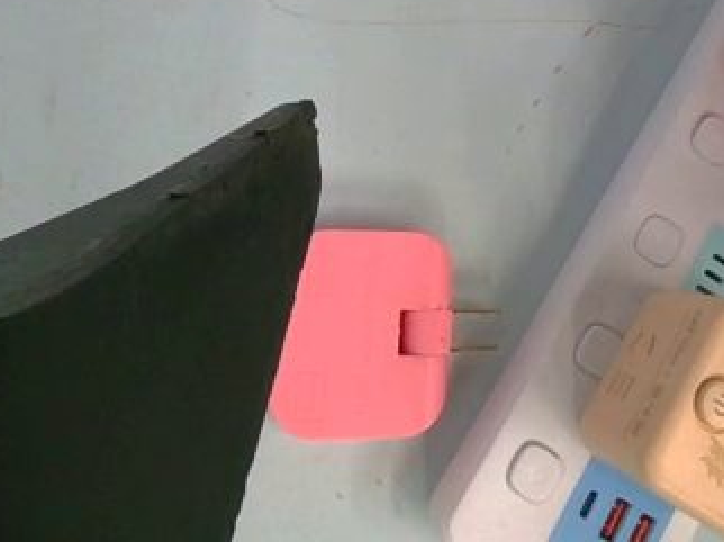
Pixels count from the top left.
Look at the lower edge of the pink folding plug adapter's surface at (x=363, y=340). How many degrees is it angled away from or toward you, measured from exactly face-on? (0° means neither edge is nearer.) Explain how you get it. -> Normal (right, down, forward): x=0.11, y=0.01, z=-0.99
Result: 4° away.
